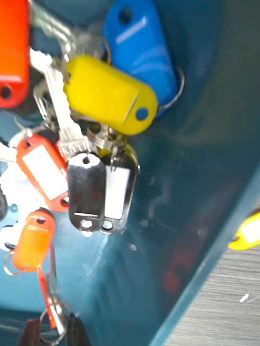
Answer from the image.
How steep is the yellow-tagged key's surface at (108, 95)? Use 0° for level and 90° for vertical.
3°
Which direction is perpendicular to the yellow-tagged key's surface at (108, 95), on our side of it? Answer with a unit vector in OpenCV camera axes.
(0.19, 0.39, -0.90)
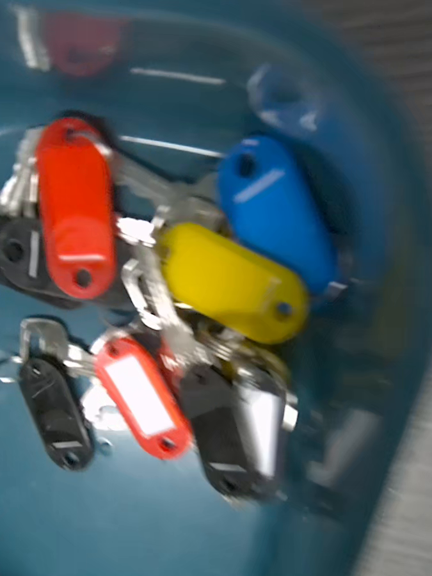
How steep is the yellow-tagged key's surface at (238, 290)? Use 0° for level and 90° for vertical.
4°
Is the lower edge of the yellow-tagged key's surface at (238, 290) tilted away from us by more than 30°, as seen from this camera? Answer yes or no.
no
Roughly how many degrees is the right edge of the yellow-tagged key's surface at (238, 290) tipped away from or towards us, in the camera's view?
towards by 7°
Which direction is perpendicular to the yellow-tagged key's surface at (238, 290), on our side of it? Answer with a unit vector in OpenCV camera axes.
(-0.17, 0.24, -0.96)
